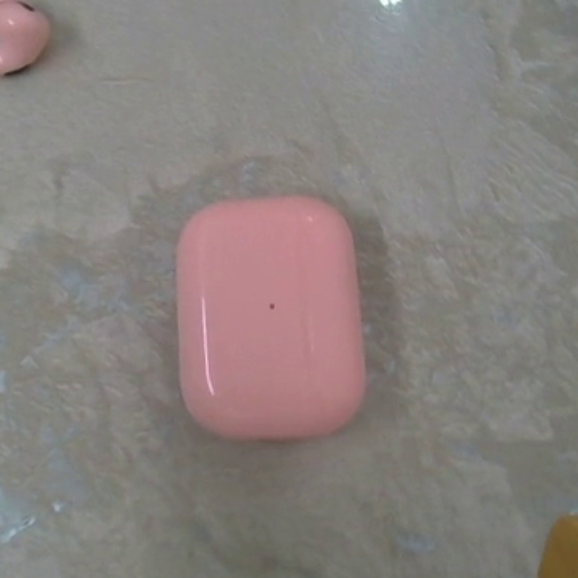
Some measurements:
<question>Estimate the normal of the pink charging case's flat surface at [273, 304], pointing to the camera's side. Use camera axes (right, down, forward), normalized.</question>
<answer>x=0.08, y=-0.27, z=-0.96</answer>
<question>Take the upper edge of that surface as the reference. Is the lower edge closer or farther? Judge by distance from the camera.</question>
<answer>closer</answer>
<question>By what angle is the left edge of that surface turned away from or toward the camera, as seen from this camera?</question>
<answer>3° toward</answer>
